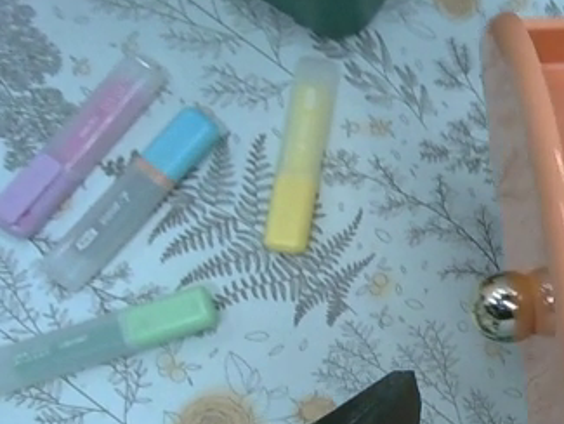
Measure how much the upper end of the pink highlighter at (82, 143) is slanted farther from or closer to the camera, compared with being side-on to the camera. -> 6 degrees farther from the camera
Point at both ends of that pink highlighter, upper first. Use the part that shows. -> (152, 61) and (6, 229)
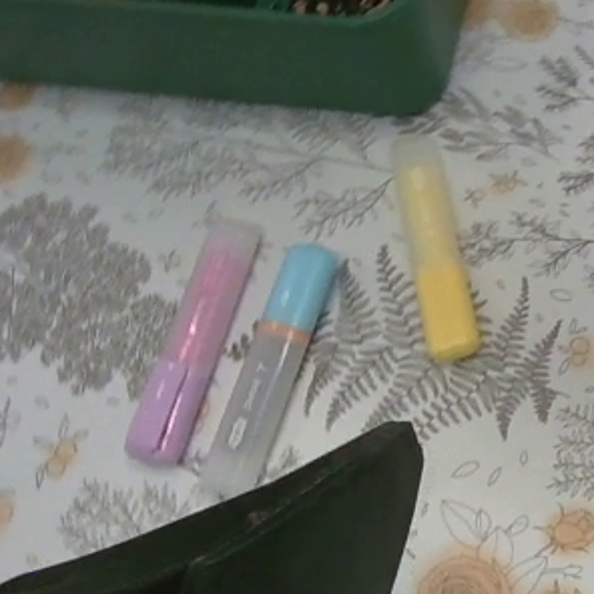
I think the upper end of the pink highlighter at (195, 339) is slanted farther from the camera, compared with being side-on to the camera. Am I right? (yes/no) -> yes
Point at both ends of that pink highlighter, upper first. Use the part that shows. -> (243, 221) and (146, 462)
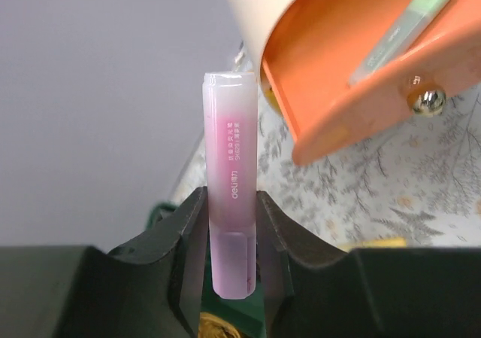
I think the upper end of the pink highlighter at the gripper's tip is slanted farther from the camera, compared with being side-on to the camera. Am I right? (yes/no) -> no
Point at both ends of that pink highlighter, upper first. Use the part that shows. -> (228, 72) and (234, 299)
